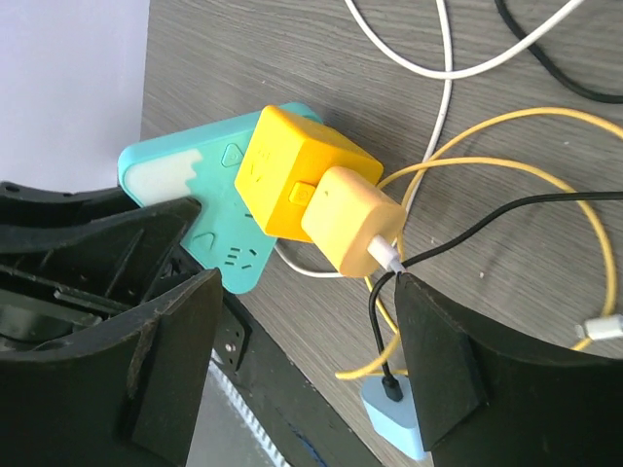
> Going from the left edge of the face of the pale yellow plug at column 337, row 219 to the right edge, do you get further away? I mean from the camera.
nope
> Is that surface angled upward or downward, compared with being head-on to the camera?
up
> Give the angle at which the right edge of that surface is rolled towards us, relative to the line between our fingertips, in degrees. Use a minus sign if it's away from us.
48
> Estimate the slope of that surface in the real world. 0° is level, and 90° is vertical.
13°
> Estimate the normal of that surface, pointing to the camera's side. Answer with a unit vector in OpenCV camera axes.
x=-0.75, y=-0.10, z=-0.66
